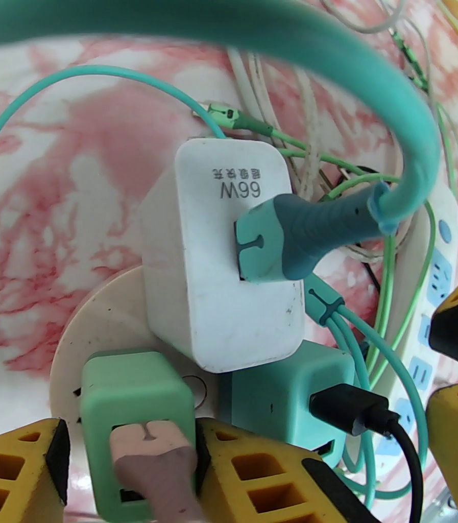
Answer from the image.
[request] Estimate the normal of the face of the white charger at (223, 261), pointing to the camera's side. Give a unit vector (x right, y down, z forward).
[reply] x=0.38, y=-0.05, z=-0.93
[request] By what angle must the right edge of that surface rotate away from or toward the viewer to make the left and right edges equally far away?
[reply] Turn it toward the viewer by 21 degrees.
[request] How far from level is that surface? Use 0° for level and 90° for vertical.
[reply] 1 degree.
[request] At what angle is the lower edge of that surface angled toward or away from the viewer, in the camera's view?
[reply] Toward the viewer by 3 degrees.
